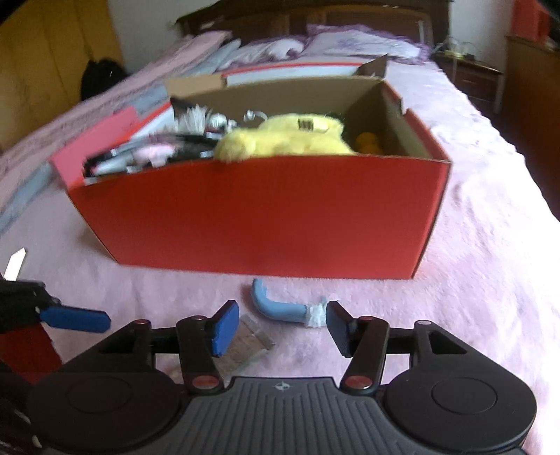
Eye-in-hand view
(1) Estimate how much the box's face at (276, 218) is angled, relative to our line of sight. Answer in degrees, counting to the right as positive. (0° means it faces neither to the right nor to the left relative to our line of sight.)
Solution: -13
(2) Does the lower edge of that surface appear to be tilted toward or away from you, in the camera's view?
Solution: Away
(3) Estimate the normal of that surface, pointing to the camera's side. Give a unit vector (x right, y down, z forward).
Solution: (-0.16, 0.68, -0.72)
